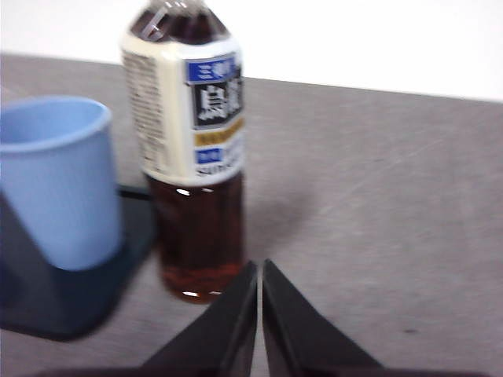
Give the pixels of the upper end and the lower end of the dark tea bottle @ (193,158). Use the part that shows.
(175,0) and (209,302)
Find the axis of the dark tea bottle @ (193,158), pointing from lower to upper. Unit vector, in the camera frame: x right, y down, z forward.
x=-0.01, y=-0.83, z=-0.55
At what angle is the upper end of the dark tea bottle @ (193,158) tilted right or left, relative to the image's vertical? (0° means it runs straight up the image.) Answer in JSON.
{"direction": "left", "degrees": 6}
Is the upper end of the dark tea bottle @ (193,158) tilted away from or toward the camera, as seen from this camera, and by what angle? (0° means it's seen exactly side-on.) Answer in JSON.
{"direction": "toward", "degrees": 33}
